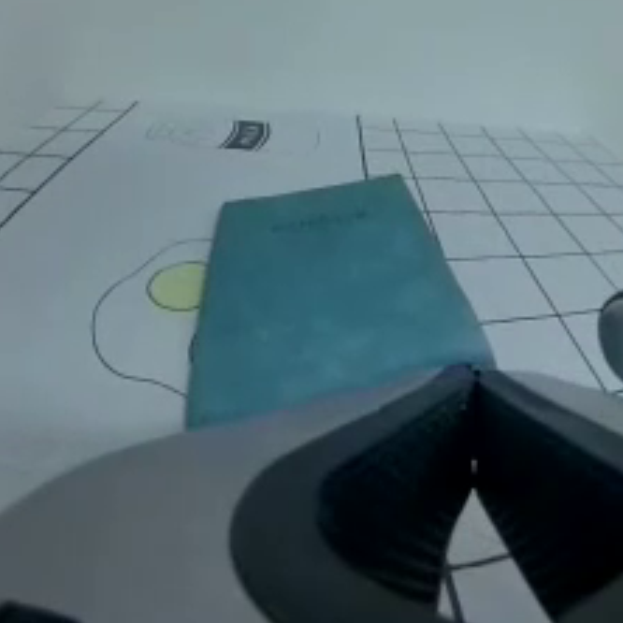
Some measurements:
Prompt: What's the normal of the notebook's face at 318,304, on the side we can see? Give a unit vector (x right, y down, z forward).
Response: [-0.20, -0.67, -0.72]

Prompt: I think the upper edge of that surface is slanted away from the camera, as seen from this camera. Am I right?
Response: Yes.

